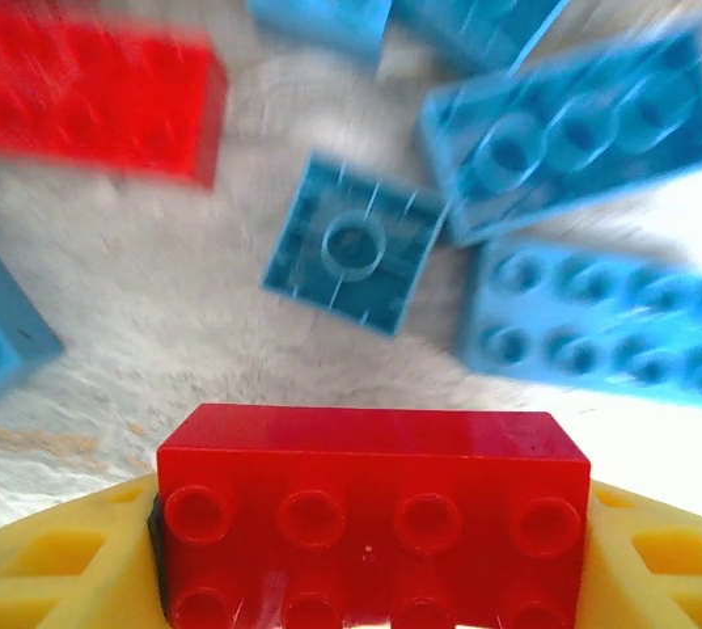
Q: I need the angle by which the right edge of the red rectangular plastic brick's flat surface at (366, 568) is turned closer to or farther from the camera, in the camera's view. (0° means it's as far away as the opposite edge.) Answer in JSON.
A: {"direction": "closer", "degrees": 3}
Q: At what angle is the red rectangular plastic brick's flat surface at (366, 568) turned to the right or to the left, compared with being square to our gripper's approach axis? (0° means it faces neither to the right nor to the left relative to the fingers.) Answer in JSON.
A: {"direction": "left", "degrees": 2}
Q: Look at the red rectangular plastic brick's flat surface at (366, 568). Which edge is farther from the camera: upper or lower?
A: the lower edge
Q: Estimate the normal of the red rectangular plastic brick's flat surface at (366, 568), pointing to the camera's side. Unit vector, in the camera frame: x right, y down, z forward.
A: (-0.07, 0.08, -0.99)
